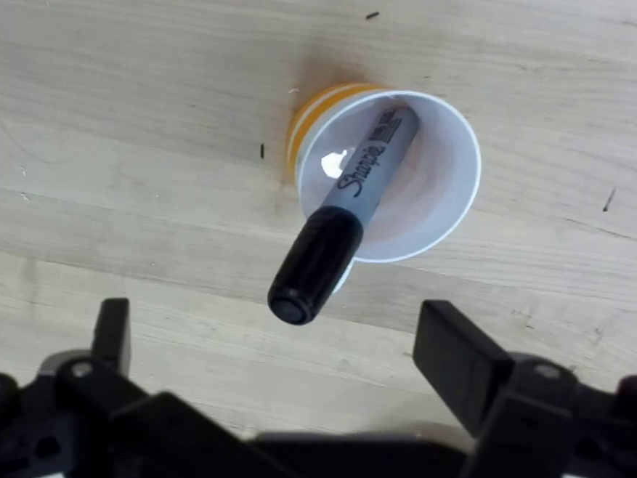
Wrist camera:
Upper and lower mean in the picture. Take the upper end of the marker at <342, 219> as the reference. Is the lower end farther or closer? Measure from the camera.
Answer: Closer
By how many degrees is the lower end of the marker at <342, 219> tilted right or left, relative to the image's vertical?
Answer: Left by 29°
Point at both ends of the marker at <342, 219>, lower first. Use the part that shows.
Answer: <284, 321> and <405, 106>
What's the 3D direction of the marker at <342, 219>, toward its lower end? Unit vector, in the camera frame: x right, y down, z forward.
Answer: (-0.36, 0.64, -0.68)
